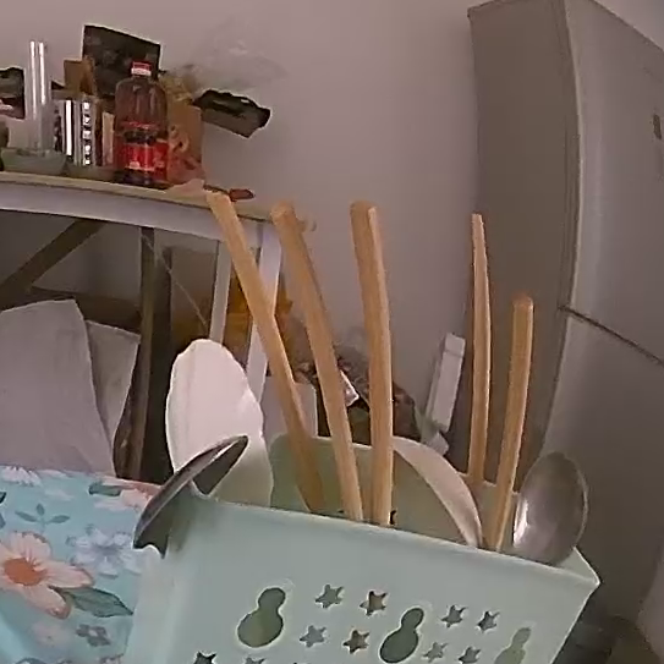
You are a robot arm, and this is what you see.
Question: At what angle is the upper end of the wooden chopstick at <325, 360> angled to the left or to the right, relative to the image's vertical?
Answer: 13° left

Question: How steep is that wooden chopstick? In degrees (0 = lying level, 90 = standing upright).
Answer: 61°

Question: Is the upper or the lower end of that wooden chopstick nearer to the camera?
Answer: upper

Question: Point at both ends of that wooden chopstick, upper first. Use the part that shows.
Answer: <280, 202> and <352, 522>

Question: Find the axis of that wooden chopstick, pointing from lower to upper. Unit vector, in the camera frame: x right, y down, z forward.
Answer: x=-0.16, y=-0.90, z=-0.40

